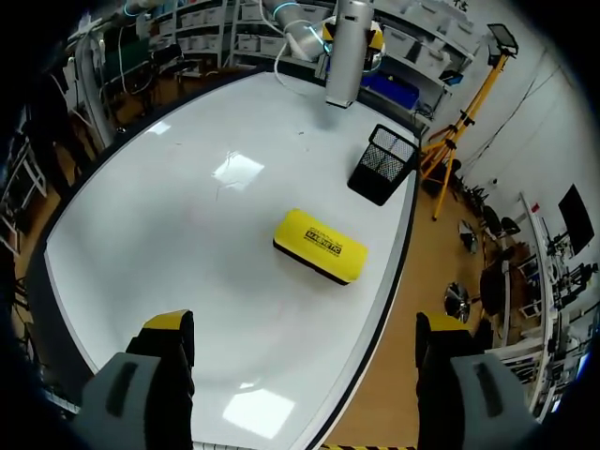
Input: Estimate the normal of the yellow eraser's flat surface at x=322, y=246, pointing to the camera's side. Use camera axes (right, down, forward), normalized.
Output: [0.15, -0.48, -0.87]
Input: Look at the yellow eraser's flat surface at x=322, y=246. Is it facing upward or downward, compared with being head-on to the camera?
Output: Up.
